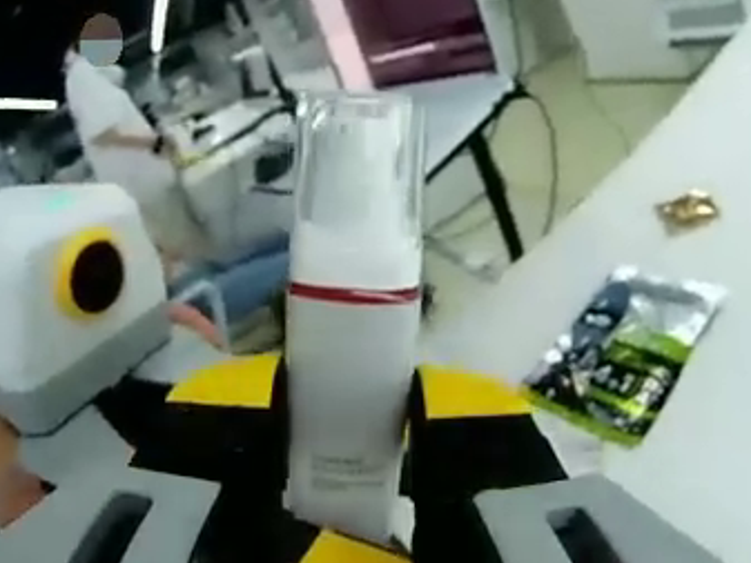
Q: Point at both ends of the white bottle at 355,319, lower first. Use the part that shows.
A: 340,540 and 367,94
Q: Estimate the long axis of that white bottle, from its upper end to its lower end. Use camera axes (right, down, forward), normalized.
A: (-0.06, 0.99, 0.16)
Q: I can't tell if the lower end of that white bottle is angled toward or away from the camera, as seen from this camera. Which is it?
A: away
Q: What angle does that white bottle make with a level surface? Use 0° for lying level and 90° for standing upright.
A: 54°
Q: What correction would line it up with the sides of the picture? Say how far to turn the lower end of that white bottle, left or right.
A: turn it 3° right
